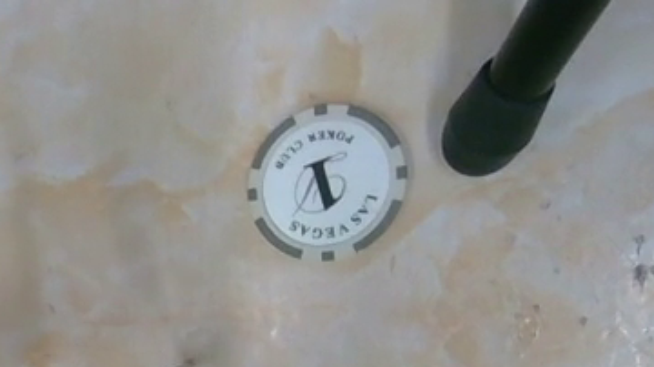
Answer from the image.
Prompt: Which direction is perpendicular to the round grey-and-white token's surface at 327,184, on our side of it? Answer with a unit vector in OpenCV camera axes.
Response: x=-0.09, y=-0.09, z=-0.99

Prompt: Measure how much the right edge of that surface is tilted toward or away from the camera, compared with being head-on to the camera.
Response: Toward the camera by 5 deg.

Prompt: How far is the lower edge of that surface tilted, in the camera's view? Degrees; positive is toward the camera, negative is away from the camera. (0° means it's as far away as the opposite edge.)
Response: 5

